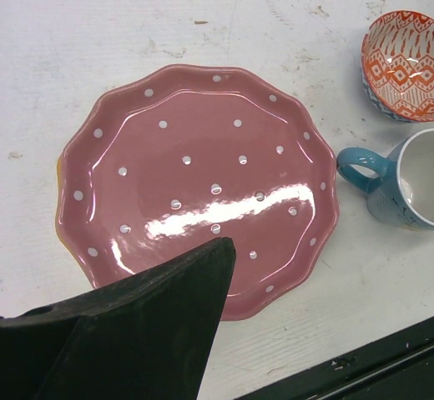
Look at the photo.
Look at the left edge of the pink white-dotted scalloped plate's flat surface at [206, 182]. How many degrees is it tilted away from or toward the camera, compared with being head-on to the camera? Away from the camera by 7 deg.
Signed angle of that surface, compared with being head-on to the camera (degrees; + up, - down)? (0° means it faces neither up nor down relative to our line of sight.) 11
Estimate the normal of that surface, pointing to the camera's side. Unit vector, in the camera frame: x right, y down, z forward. (-0.09, -0.14, -0.99)
